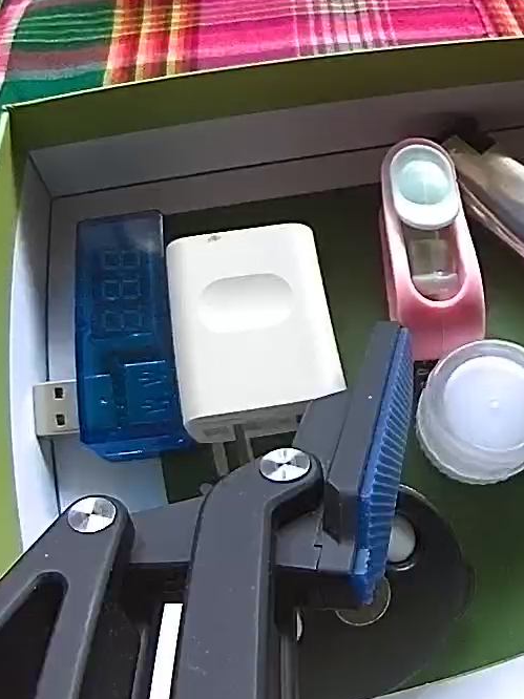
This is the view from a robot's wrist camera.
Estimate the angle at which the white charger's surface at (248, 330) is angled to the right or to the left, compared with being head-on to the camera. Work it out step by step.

Normal (right, down, forward): (-0.10, -0.35, -0.93)
Result: to the left by 7°

